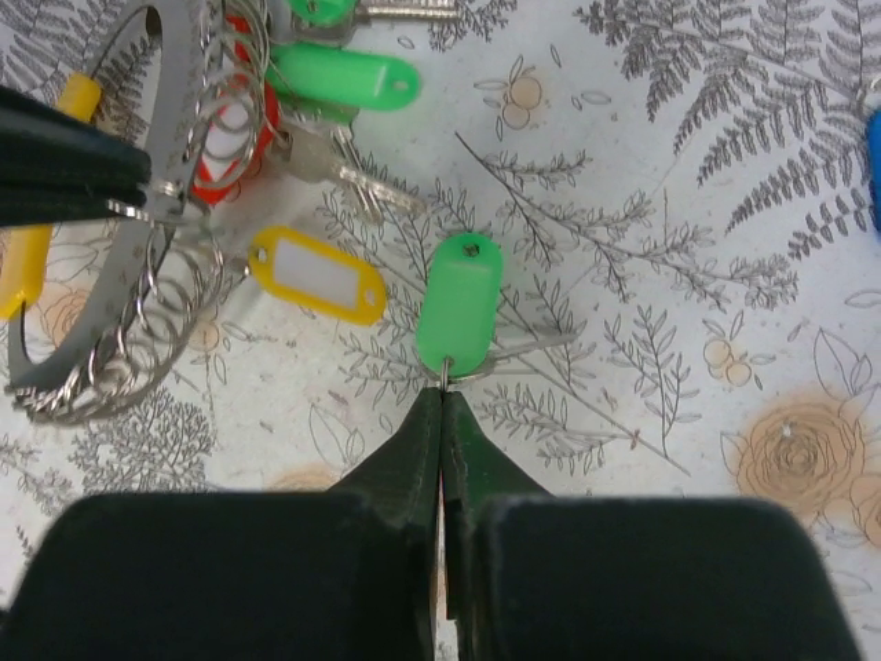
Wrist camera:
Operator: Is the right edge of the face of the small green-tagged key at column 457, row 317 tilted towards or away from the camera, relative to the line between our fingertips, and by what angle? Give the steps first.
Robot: Normal (right, down, forward): (-0.15, -0.18, -0.97)
Line between the fingertips: (1.00, 0.00, -0.02)
Result: 8° towards
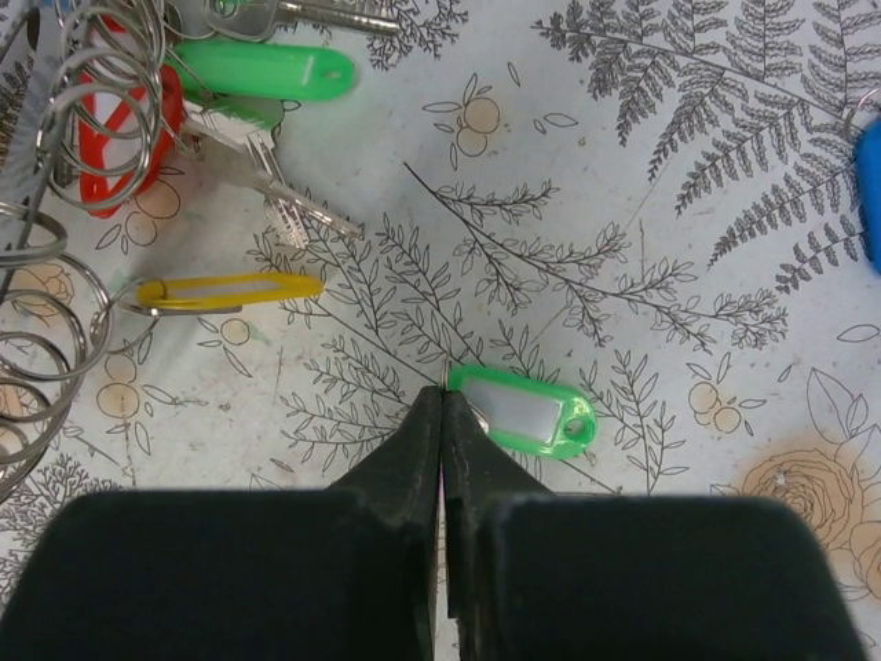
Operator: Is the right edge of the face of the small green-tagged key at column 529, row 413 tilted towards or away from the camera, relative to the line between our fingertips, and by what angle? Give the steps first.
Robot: Normal (right, down, forward): (-0.02, 0.13, -0.99)
Line between the fingertips: (1.00, 0.00, -0.02)
Result: 0°
